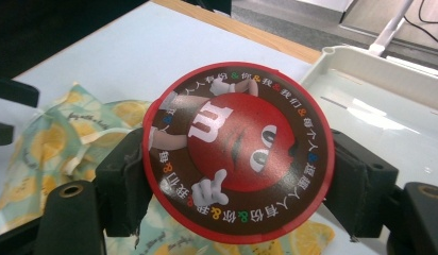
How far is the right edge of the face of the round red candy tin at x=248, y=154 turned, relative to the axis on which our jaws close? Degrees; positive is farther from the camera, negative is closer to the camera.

-2

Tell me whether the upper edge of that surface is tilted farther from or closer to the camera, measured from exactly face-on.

Farther.

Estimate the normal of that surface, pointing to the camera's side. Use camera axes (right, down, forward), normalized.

(-0.01, -0.31, -0.95)

